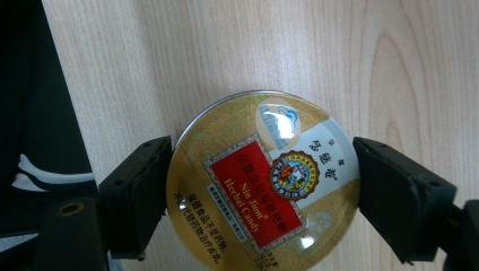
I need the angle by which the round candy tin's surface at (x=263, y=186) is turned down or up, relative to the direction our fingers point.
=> 12 deg up
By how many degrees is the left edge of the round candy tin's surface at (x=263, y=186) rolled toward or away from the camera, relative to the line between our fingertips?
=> 3 deg toward
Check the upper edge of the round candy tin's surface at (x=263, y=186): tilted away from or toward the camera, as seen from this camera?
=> toward
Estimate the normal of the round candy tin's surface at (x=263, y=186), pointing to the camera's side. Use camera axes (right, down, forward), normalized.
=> [0.07, 0.11, -0.99]
